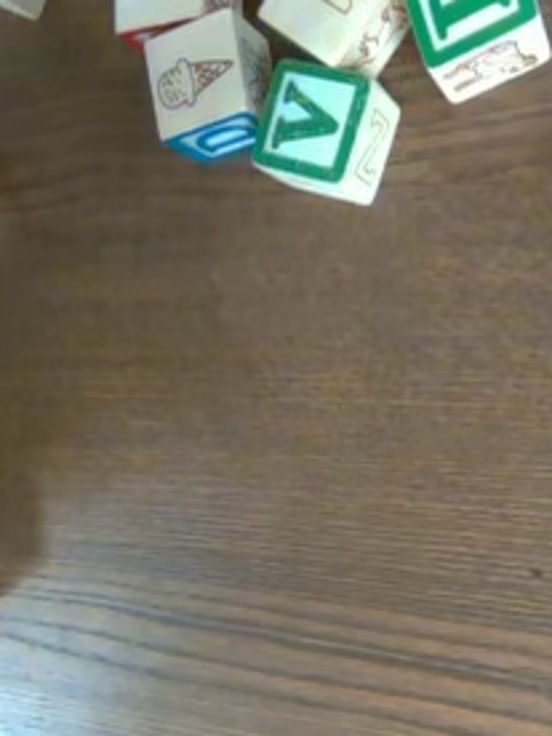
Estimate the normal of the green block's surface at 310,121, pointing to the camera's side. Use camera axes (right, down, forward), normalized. x=-0.39, y=-0.02, z=-0.92
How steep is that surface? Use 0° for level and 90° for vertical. 0°
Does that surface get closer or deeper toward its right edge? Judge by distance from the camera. Closer
